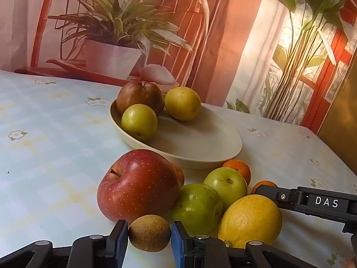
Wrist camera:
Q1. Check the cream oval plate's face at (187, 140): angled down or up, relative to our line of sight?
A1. Up

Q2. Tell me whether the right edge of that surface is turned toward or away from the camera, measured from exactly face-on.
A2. Away from the camera

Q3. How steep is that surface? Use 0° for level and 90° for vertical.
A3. 1°

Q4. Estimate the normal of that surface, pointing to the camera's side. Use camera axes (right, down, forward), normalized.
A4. x=0.27, y=-0.85, z=-0.45

